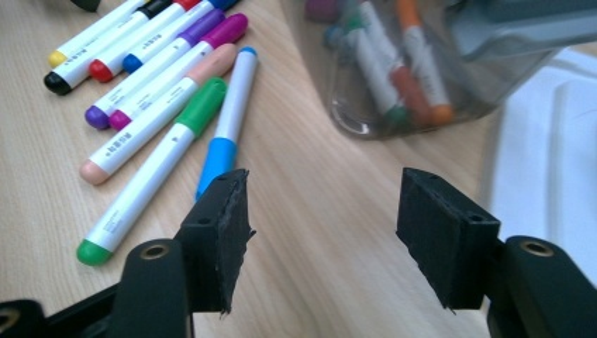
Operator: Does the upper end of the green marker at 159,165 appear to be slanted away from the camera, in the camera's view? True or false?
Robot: true
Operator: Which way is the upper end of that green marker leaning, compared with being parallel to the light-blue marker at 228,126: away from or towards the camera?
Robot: towards the camera
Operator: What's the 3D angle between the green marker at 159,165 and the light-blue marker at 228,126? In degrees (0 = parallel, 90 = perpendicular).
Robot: 16°
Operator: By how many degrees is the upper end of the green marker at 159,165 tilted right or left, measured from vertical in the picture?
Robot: 37° right
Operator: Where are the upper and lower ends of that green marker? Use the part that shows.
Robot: 223,81 and 84,263
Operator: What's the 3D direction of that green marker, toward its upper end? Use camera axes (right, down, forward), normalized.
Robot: (0.39, -0.79, 0.48)
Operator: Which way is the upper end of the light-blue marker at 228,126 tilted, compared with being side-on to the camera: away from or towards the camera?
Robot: away from the camera
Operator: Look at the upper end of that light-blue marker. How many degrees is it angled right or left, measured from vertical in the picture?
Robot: 17° right
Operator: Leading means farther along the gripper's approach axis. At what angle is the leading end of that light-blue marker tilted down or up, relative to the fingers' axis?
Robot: 41° up
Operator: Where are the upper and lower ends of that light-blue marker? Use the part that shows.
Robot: 252,48 and 205,201
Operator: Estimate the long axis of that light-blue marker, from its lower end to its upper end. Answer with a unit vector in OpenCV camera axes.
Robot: (0.11, -0.84, 0.53)
